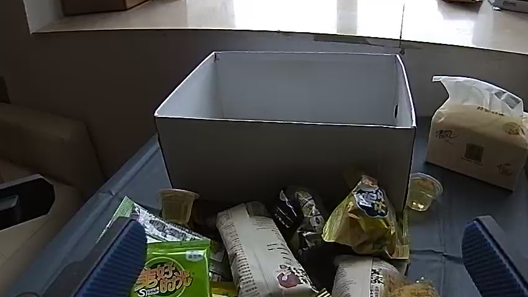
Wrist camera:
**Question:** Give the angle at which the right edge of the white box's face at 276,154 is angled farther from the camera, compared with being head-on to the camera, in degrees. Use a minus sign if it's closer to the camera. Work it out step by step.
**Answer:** Normal (right, down, forward): x=-0.22, y=0.57, z=-0.79
Result: -14

